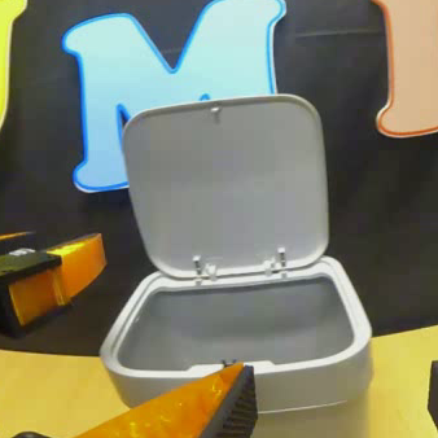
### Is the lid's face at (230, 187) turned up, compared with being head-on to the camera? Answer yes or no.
No.

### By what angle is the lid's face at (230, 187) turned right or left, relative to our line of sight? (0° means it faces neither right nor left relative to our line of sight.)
4° left.

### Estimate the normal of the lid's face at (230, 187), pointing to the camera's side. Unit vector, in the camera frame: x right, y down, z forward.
[-0.08, 0.43, -0.90]

